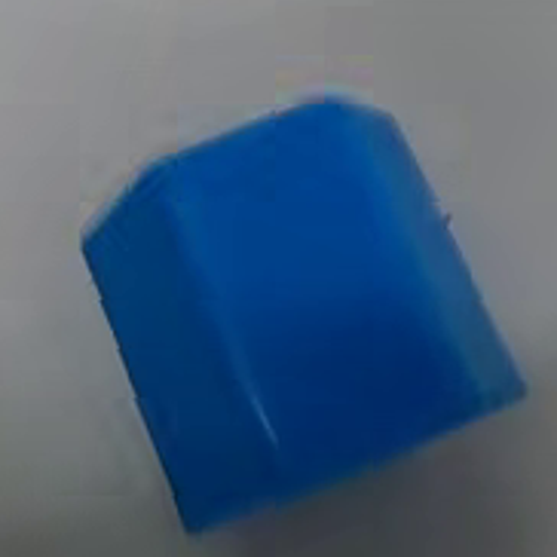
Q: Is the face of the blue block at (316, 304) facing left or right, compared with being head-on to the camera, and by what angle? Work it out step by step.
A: Normal (right, down, forward): [0.01, -0.29, -0.96]
Result: 2° right
